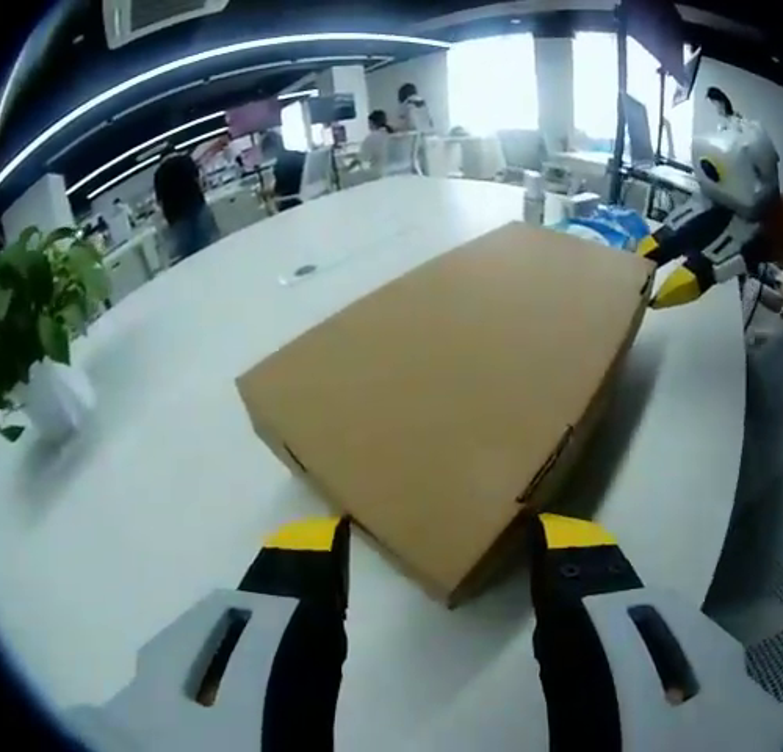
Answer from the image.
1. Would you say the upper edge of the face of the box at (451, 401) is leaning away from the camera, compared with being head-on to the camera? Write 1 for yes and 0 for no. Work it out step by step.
Normal (right, down, forward): (-0.14, -0.71, -0.69)
Result: 1
